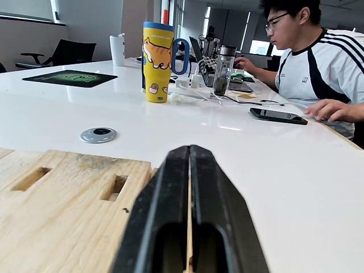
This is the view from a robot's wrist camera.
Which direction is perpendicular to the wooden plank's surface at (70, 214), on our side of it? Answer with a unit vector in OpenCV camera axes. (0.11, -0.89, -0.45)
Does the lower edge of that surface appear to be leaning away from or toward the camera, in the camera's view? toward the camera
